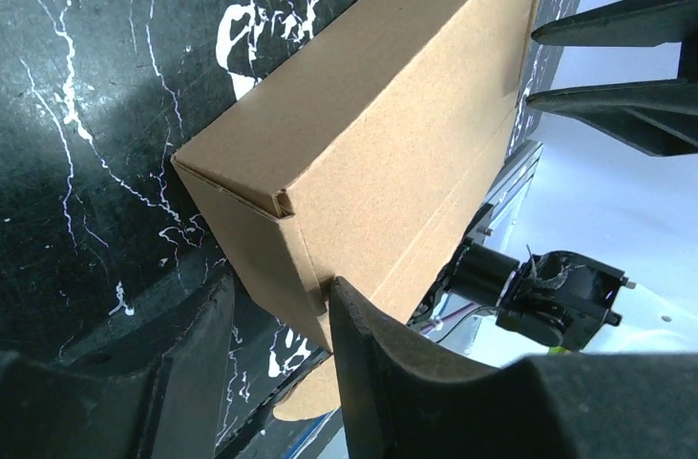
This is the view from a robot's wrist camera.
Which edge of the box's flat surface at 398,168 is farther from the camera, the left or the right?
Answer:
right
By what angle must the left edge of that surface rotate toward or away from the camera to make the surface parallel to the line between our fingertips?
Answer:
turn it 48° away from the camera
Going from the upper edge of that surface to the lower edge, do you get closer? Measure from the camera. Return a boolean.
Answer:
false
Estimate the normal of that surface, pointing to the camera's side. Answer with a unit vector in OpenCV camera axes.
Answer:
x=0.82, y=0.36, z=-0.44
